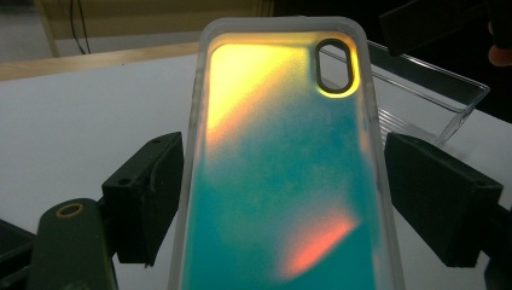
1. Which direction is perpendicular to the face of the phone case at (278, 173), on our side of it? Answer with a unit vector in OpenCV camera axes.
(-0.05, -0.32, -0.95)
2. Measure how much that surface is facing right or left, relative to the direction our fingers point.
left by 4°
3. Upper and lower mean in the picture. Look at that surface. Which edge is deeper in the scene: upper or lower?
the upper edge
